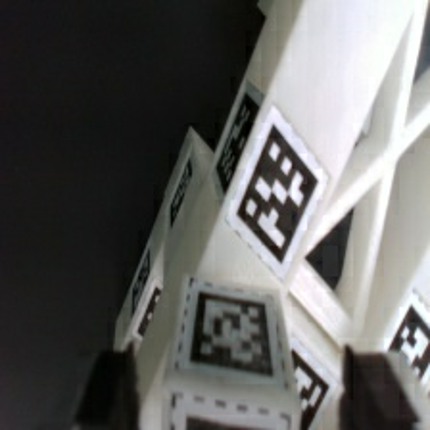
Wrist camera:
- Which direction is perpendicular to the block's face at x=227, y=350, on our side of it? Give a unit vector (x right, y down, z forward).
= x=0.06, y=-0.94, z=-0.33
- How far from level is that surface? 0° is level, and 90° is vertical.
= 89 deg
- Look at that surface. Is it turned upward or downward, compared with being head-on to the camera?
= Up
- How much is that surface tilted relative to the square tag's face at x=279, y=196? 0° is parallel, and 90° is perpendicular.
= 90 deg
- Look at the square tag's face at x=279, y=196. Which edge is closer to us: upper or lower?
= Upper
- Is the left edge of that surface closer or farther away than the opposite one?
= Closer
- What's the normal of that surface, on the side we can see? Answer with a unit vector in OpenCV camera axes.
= x=0.14, y=0.35, z=-0.93
